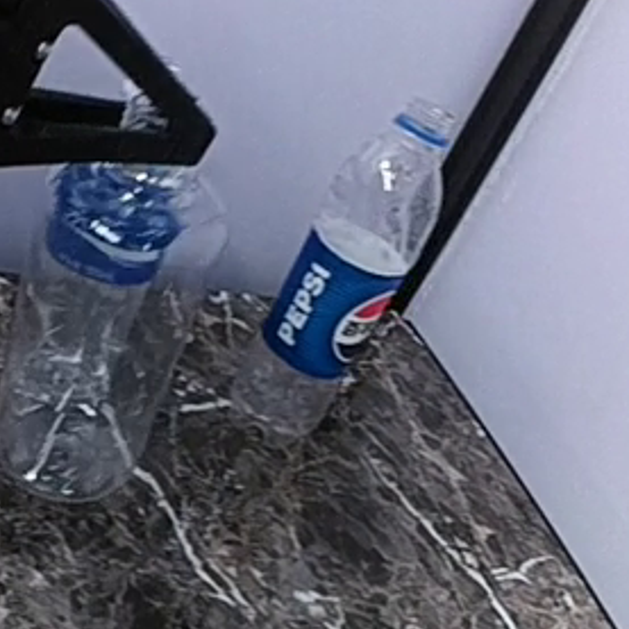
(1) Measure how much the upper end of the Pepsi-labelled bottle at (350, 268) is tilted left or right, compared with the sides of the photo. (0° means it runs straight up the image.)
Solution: Right by 27 degrees.
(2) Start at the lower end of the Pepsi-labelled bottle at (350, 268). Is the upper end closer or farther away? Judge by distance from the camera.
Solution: Closer.
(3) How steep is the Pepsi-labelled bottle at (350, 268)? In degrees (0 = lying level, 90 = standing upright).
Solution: 85 degrees.
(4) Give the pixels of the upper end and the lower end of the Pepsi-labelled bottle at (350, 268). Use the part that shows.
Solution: (430, 105) and (268, 430)
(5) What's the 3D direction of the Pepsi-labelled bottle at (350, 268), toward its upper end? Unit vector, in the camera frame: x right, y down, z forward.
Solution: x=0.40, y=-0.82, z=-0.41
